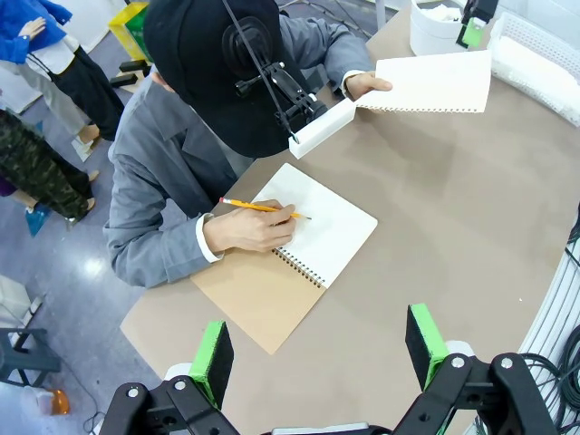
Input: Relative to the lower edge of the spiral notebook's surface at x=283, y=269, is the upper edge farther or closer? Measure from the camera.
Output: farther
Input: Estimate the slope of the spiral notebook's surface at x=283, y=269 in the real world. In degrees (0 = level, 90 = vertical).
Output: 1 deg
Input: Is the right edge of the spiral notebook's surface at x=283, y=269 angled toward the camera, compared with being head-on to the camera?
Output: yep
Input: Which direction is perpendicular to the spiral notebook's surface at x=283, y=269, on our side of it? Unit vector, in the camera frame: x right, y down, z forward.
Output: [-0.21, -0.35, -0.91]
